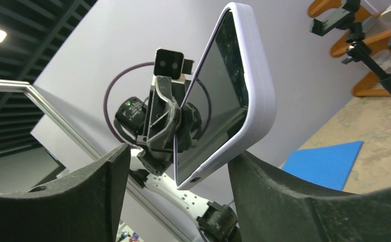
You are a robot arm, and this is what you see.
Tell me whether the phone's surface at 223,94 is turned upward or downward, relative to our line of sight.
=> Up
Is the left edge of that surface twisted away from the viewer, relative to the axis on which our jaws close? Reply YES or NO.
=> YES
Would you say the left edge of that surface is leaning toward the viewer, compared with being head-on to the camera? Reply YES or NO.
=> NO
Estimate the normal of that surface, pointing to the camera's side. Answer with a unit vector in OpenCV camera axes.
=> (-0.96, -0.09, -0.25)
